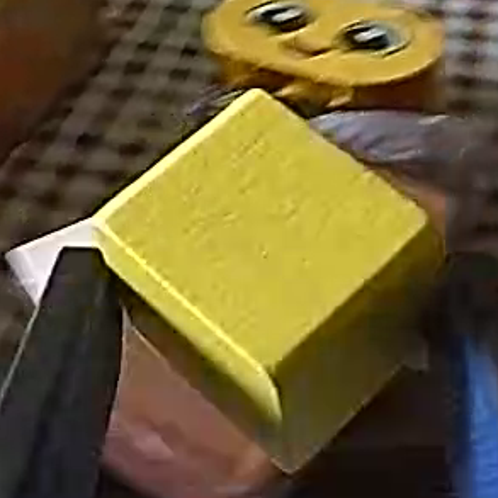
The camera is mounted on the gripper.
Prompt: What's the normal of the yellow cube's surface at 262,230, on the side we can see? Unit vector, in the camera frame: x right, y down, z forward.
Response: [-0.05, -0.46, -0.88]

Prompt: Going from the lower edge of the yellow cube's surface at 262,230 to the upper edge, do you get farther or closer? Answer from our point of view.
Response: farther

